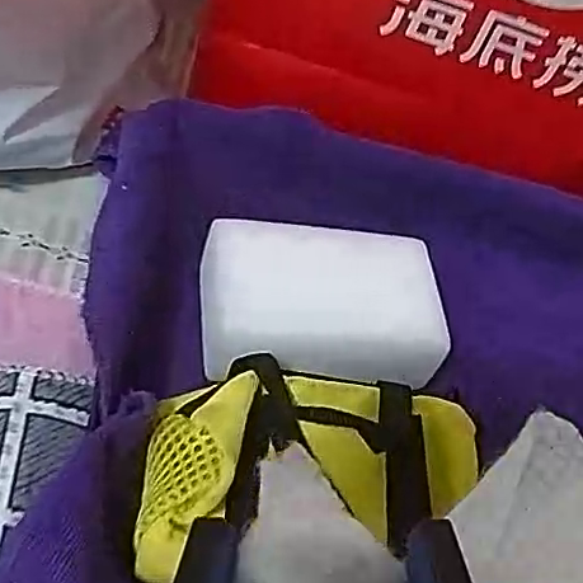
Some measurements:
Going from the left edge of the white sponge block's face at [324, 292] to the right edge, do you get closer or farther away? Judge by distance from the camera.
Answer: Farther away
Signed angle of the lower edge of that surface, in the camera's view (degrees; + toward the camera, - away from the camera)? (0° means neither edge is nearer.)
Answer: 36
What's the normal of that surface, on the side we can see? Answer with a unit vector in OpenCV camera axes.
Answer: (0.25, -0.56, -0.79)
